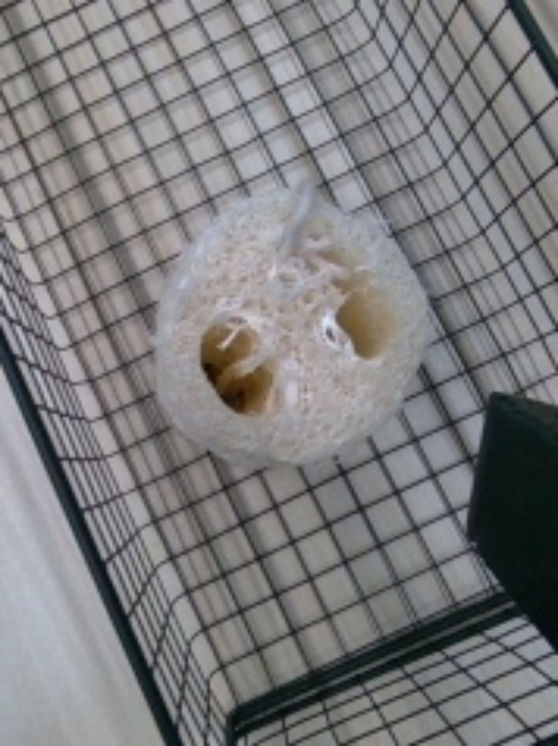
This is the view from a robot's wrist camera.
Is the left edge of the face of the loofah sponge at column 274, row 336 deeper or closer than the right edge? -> Closer.
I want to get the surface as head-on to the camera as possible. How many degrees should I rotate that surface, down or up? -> Turn it up by 2°.
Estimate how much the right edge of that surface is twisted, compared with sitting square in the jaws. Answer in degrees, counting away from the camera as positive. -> 2
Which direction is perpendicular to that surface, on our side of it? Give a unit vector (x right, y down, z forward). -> [0.22, 0.09, -0.97]
